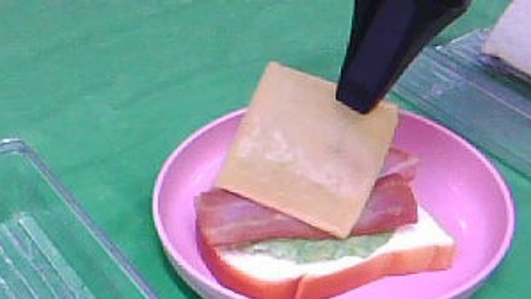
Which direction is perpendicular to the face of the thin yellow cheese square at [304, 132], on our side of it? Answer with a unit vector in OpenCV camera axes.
x=-0.10, y=-0.27, z=-0.96
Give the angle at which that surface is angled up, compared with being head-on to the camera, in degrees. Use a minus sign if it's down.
17
